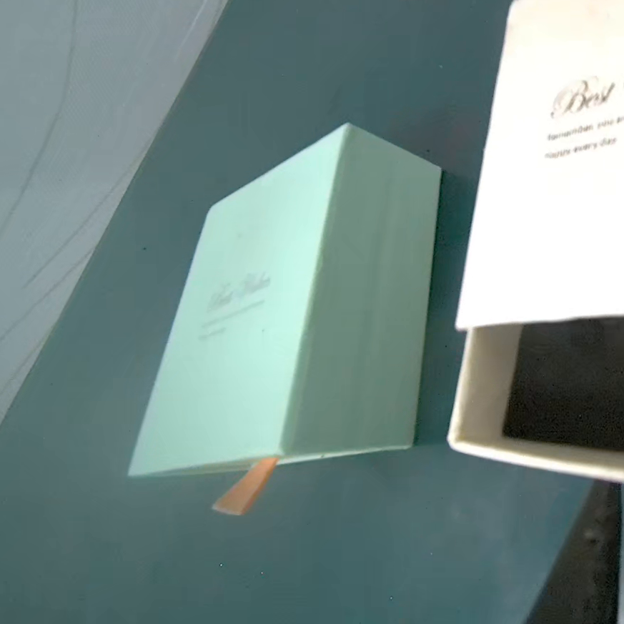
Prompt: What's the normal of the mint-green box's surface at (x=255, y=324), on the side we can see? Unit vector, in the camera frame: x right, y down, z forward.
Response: (-0.87, -0.24, -0.44)

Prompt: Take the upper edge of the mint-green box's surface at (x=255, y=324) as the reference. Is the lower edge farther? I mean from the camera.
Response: No.

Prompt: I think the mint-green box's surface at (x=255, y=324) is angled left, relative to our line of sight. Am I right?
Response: Yes.

